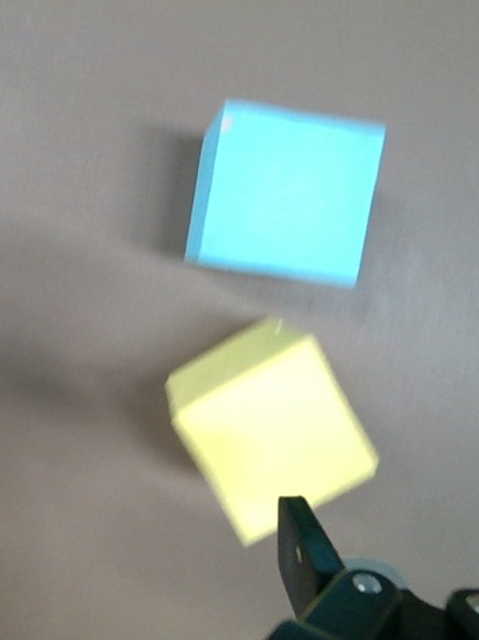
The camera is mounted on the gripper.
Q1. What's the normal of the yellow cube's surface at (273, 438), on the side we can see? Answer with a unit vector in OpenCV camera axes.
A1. x=0.18, y=0.10, z=-0.98

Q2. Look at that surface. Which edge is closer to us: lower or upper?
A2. The upper edge

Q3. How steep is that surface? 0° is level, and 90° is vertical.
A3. 1 deg

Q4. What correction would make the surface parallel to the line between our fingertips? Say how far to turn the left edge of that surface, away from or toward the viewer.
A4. Turn it away from the viewer by 1 deg

